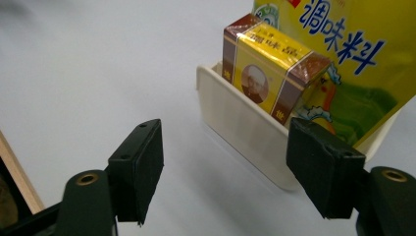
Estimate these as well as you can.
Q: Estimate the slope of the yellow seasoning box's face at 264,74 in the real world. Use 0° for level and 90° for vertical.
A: 88°
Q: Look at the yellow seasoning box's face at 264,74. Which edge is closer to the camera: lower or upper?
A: Upper
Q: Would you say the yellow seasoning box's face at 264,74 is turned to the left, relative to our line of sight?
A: Yes
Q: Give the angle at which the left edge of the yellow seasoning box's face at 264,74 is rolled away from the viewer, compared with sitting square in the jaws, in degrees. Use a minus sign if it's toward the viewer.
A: 45
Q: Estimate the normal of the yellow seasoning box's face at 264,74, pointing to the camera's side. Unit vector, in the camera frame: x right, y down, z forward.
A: [-0.70, 0.57, -0.43]
